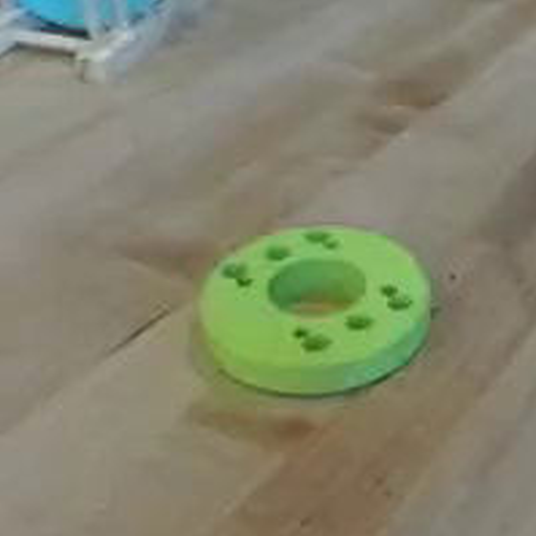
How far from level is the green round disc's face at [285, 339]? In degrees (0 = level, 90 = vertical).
1°
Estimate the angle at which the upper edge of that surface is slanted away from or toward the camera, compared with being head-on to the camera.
47° away
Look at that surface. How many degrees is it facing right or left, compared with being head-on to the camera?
9° left
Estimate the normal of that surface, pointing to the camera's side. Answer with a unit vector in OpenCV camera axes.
(-0.11, -0.78, -0.62)
